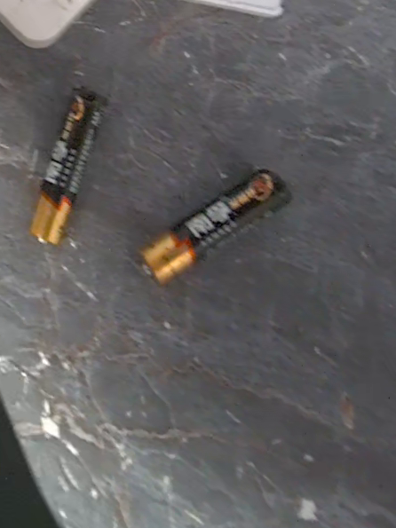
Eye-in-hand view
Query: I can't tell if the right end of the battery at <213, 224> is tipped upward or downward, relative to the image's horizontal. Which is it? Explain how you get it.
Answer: Ends: right <282, 179>; left <147, 267>
Result: Up.
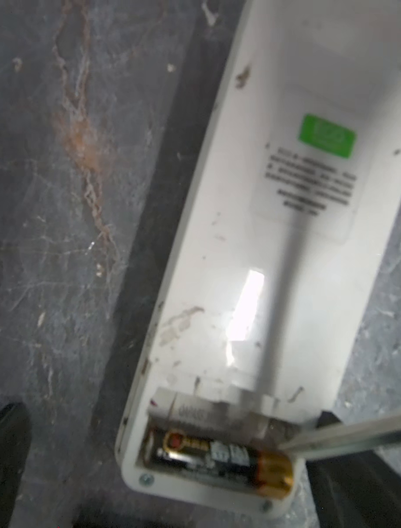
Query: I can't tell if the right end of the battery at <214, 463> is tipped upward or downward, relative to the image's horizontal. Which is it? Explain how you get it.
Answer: Ends: right <294, 483>; left <144, 444>
Result: Down.
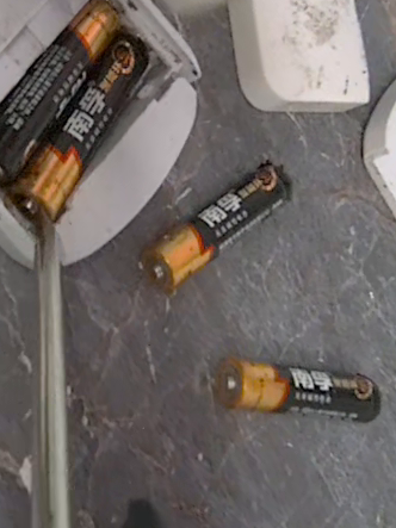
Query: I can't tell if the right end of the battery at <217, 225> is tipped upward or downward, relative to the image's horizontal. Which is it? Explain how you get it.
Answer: Ends: right <285, 173>; left <150, 276>
Result: Up.
